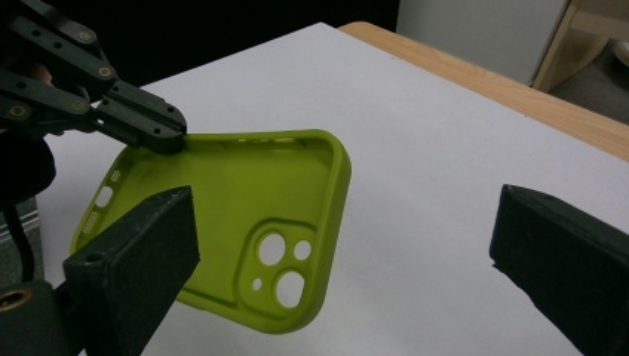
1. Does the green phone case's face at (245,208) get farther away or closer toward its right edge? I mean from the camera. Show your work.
Normal (right, down, forward): x=-0.44, y=-0.38, z=-0.81
Result: closer
